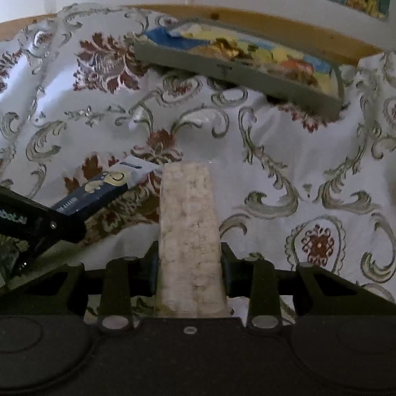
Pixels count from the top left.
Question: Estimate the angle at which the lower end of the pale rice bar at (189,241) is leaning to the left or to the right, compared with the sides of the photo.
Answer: 1 degree to the right

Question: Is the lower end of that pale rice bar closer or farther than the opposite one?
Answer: closer

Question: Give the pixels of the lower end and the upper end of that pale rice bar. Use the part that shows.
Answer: (191,319) and (187,162)

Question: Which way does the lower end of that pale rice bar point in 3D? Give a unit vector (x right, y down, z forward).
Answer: [0.04, 0.69, -0.73]

